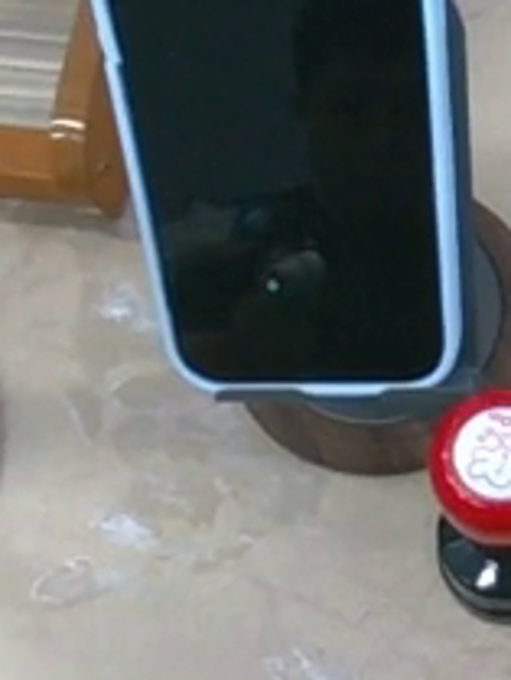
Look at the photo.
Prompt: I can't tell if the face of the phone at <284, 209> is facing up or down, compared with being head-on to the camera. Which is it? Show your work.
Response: Normal (right, down, forward): (-0.20, 0.44, -0.87)
Result: down

